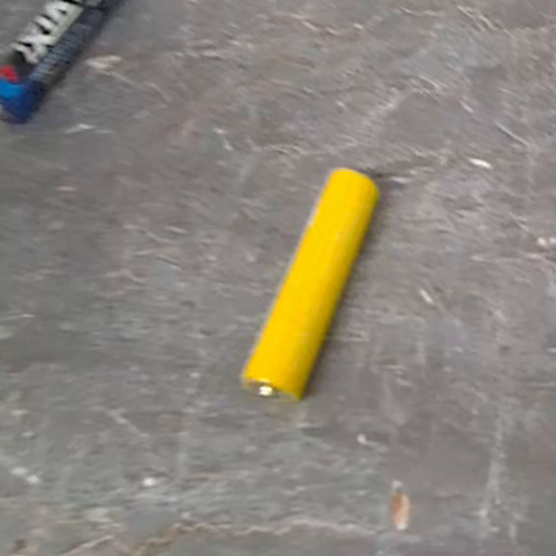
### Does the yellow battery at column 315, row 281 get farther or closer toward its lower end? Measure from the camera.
closer

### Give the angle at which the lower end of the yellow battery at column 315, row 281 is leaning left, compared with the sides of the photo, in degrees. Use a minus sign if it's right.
22

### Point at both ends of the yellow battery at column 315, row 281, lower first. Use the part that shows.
column 269, row 396 and column 358, row 172

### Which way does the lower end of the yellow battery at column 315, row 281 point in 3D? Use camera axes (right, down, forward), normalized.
x=-0.35, y=0.88, z=-0.33

